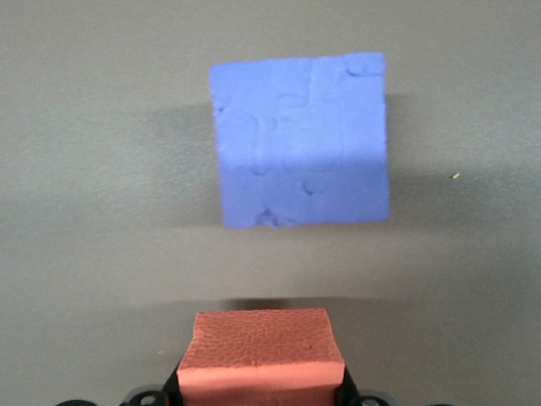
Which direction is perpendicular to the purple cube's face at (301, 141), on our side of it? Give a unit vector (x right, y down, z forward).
x=-0.04, y=0.05, z=-1.00

